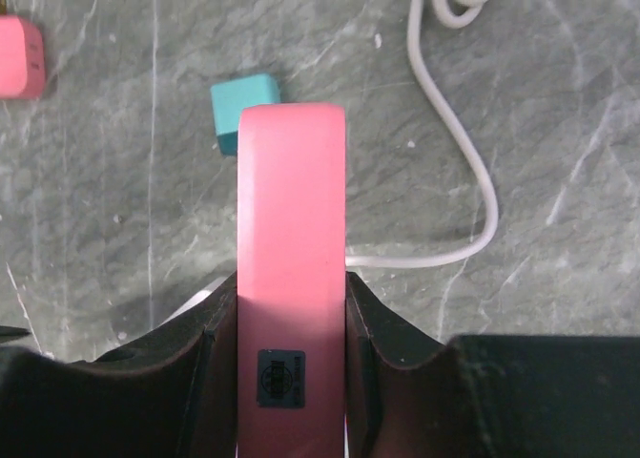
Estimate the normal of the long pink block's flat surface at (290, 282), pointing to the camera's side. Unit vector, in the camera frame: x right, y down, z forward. [-0.03, -0.08, -1.00]
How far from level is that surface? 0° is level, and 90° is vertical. 16 deg
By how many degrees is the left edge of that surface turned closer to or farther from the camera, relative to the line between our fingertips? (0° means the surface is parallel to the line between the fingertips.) 2 deg farther from the camera
